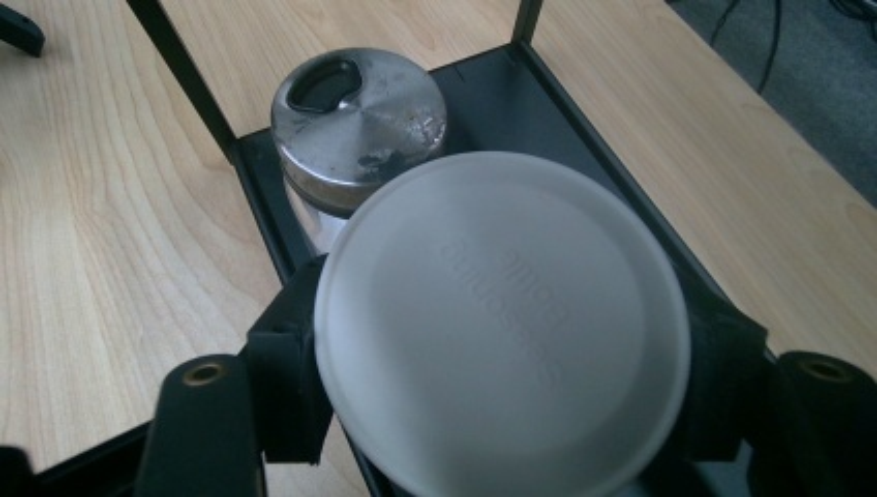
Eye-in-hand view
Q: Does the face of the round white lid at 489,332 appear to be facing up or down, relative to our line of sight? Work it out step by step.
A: Normal (right, down, forward): [0.01, -0.40, -0.92]
Result: Up.
